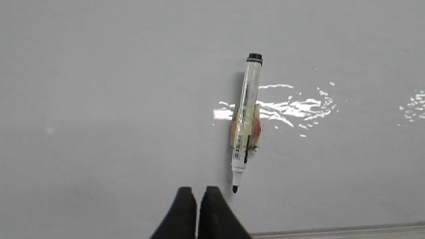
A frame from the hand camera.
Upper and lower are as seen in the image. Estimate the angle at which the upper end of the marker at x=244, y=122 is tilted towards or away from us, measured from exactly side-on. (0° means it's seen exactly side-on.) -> 3 deg towards us
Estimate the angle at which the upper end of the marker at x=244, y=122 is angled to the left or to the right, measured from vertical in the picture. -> 9 deg to the right
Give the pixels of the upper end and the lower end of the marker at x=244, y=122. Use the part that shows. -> x=255, y=53 and x=233, y=192
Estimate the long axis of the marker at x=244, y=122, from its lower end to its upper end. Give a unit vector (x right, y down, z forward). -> x=0.15, y=-0.99, z=-0.05
